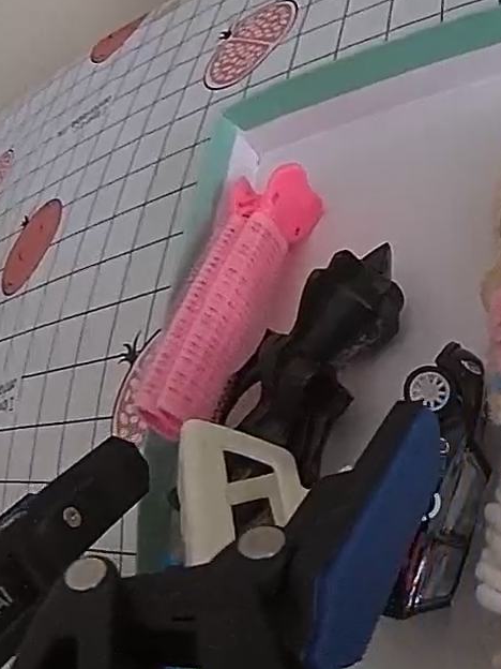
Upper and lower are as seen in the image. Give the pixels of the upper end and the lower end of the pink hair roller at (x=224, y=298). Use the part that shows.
(x=297, y=164) and (x=161, y=436)
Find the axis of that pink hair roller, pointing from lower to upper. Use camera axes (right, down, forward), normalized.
(0.38, -0.78, 0.50)
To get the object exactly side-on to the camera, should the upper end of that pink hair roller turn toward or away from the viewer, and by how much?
Turn it 33° toward the viewer
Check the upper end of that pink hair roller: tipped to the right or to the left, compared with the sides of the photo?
Right
